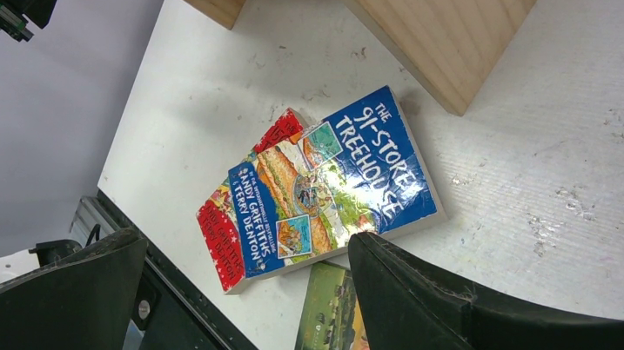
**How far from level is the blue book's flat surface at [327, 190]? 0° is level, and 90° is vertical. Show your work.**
Normal (right, down, forward): x=-0.49, y=-0.26, z=-0.83
Up: x=-0.57, y=-0.22, z=-0.79
Result: 5 deg.

